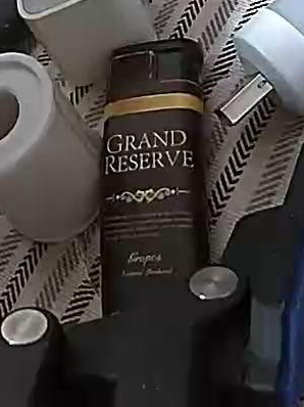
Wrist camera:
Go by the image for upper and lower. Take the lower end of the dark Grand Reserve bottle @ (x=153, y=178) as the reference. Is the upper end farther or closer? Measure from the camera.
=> Farther
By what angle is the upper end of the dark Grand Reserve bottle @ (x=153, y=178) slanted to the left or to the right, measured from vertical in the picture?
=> To the right by 1°
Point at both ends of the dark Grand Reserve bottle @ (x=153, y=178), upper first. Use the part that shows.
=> (x=160, y=36) and (x=155, y=319)
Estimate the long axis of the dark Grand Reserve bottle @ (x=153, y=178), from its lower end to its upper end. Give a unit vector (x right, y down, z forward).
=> x=0.03, y=-0.92, z=0.39
